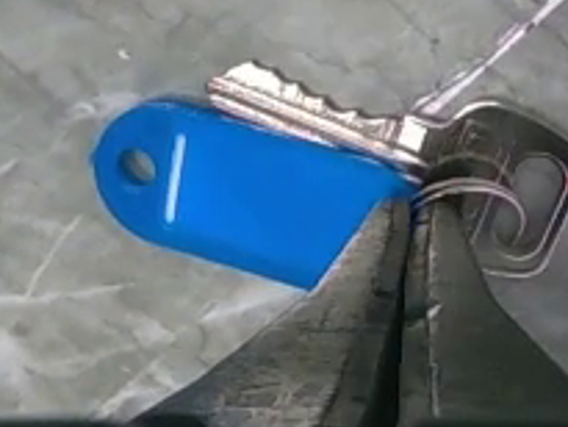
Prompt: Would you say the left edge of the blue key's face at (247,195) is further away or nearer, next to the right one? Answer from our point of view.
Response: Further away.

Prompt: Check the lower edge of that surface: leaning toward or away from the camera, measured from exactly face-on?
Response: Away from the camera.

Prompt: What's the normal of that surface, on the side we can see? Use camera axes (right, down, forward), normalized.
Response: x=-0.28, y=0.39, z=-0.88

